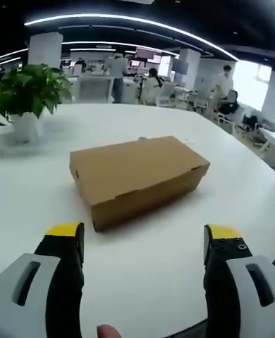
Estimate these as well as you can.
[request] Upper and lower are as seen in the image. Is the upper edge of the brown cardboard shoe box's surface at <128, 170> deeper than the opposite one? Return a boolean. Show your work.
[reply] Normal (right, down, forward): (0.14, -0.78, -0.61)
Result: true
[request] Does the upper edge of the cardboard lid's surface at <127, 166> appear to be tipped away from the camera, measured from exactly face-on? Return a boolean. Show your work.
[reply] Normal (right, down, forward): (0.14, -0.78, -0.61)
Result: true
